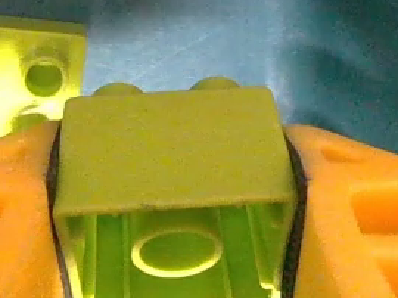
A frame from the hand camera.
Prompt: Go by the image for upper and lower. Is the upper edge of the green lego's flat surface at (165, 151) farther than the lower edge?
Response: yes

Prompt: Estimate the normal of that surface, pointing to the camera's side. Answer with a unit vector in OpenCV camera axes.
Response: (0.03, -0.59, -0.81)

